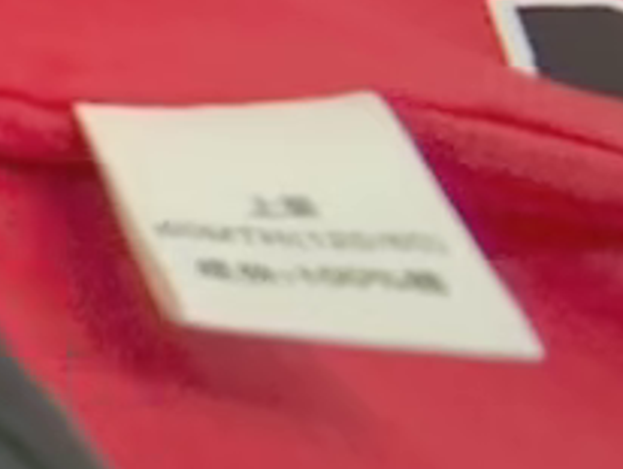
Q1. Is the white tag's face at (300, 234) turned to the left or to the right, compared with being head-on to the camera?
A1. right

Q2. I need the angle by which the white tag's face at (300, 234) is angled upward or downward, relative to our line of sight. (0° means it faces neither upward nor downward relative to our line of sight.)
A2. 49° up

